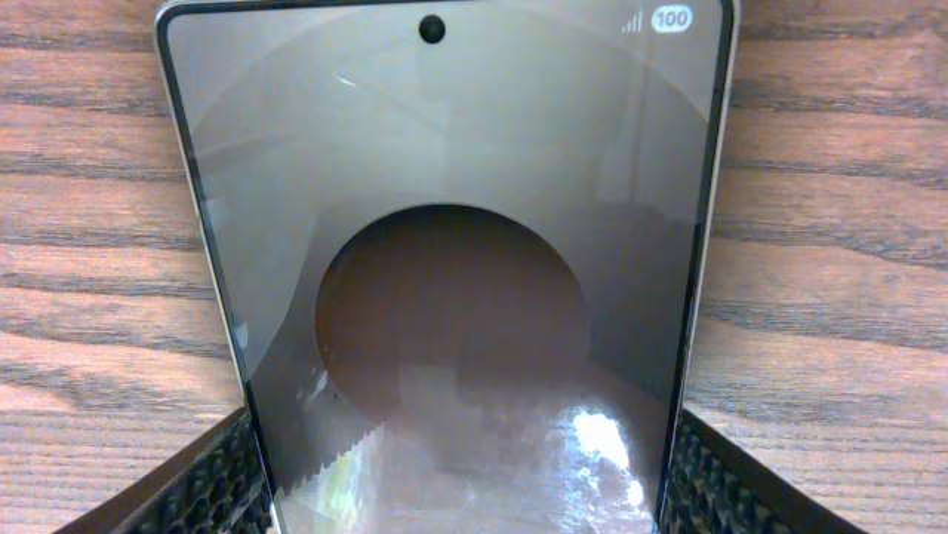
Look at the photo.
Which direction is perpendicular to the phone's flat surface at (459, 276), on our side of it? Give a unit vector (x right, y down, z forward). x=-0.05, y=0.36, z=-0.93
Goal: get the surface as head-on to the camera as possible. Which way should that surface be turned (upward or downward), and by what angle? Turn it up by 23°.
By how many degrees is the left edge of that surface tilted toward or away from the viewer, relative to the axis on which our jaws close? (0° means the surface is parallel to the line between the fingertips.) Away by 3°.
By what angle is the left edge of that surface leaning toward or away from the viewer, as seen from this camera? Away by 5°.
